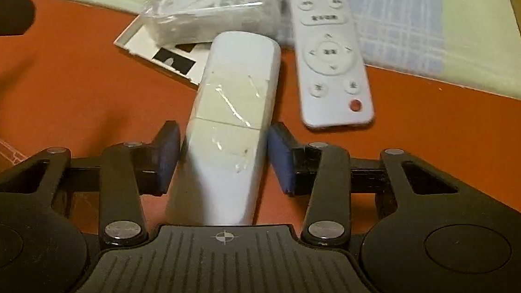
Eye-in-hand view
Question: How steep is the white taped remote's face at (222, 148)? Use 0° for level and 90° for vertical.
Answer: 7 degrees.

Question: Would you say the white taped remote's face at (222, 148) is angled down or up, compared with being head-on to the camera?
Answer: Up.

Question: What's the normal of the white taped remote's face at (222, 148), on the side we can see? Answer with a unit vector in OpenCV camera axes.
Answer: (0.07, -0.36, -0.93)

